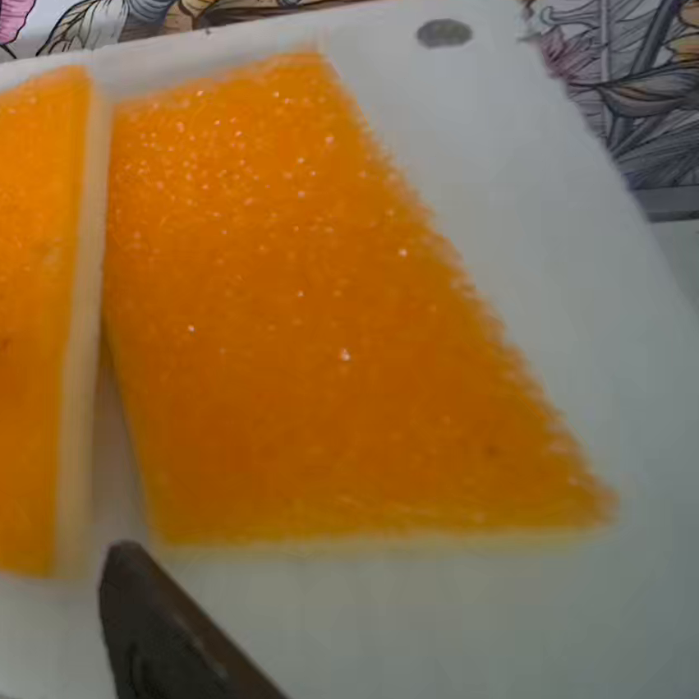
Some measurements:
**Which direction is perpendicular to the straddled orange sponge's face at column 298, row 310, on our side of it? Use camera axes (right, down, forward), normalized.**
x=0.26, y=-0.45, z=-0.86

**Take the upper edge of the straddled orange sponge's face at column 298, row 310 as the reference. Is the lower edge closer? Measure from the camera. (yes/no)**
Yes.

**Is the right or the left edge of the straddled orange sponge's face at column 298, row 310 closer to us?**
The left edge.

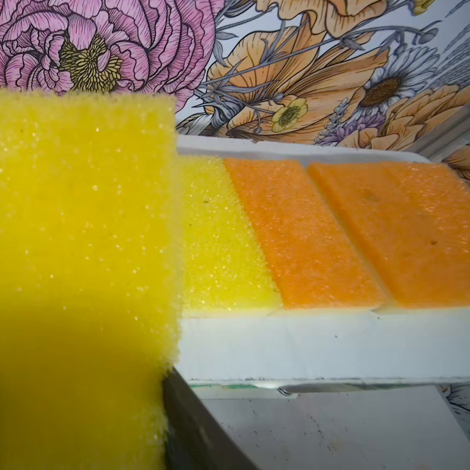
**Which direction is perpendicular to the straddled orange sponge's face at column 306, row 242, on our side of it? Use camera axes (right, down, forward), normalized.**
x=0.52, y=-0.52, z=-0.68

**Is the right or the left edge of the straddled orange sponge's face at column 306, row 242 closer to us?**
The left edge.

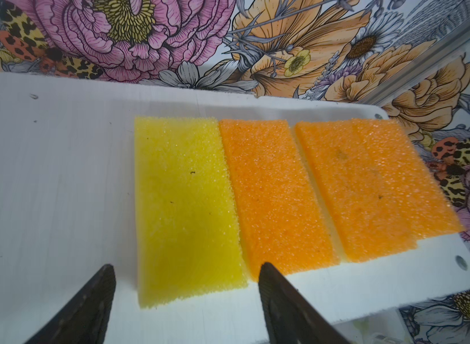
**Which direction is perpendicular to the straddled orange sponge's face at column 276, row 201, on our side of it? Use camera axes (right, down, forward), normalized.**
x=0.43, y=-0.38, z=-0.82

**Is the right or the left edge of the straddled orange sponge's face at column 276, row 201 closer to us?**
The left edge.

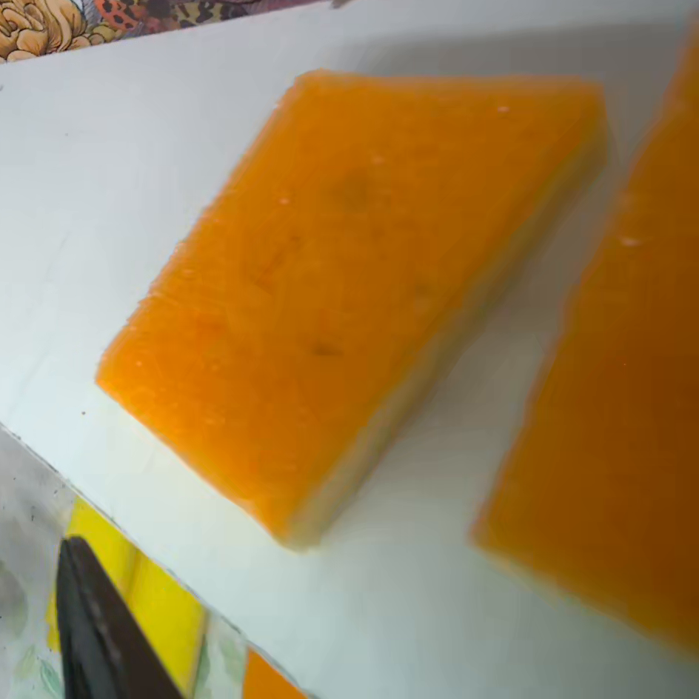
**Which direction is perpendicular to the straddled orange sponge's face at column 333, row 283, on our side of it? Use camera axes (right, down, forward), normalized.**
x=-0.23, y=-0.37, z=-0.90

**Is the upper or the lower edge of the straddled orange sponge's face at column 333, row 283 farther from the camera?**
The upper edge.

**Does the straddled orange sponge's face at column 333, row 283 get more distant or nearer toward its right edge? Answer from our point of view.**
Nearer.

